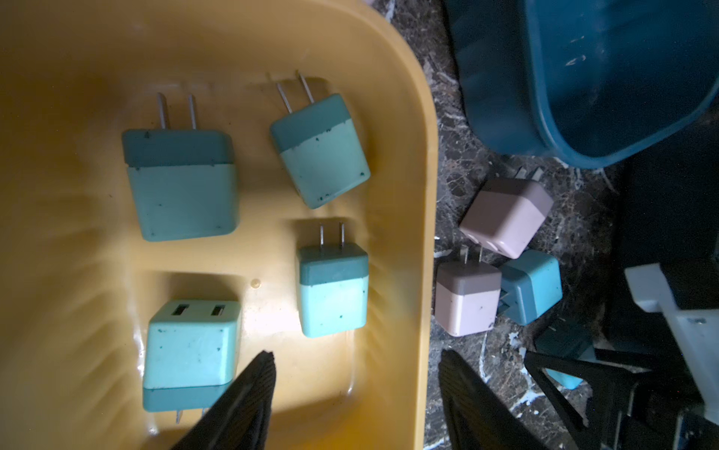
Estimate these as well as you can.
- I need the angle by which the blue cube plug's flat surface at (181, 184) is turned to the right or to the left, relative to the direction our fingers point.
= Right by 16°
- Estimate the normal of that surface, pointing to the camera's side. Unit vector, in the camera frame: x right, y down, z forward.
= x=0.29, y=0.18, z=-0.94
